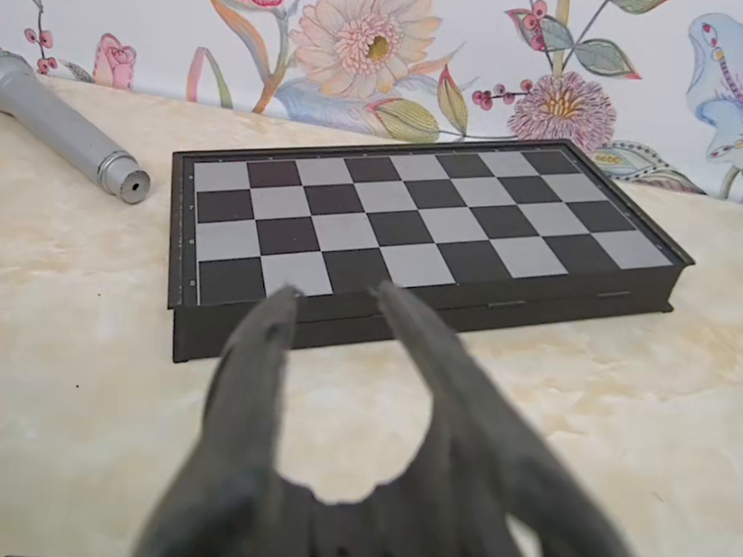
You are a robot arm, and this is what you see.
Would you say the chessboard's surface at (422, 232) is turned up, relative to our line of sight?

Yep.

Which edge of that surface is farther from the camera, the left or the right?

Right.

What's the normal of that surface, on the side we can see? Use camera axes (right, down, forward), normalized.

x=0.11, y=-0.77, z=-0.63

